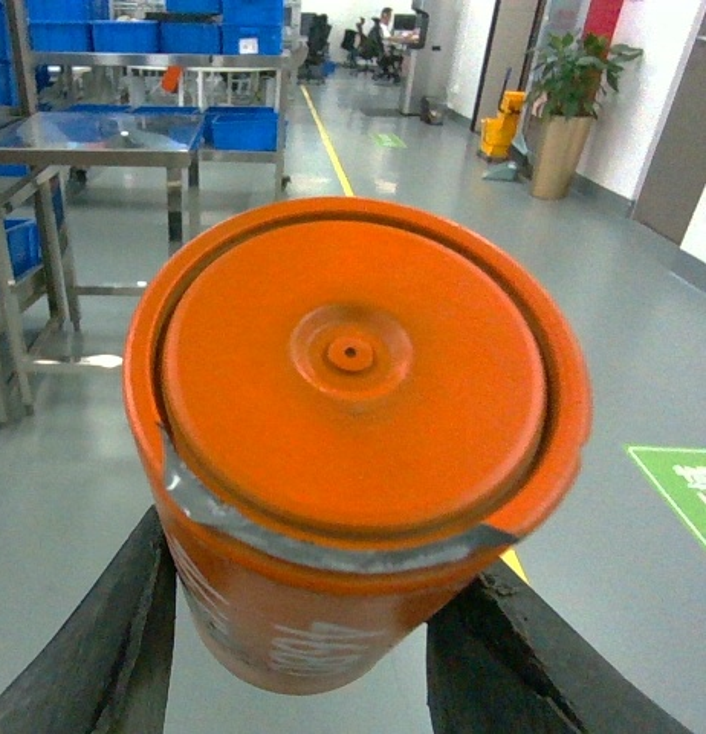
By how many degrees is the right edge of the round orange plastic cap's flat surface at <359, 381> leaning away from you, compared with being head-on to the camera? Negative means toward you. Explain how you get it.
Normal (right, down, forward): x=0.17, y=-0.30, z=-0.94
Result: 11
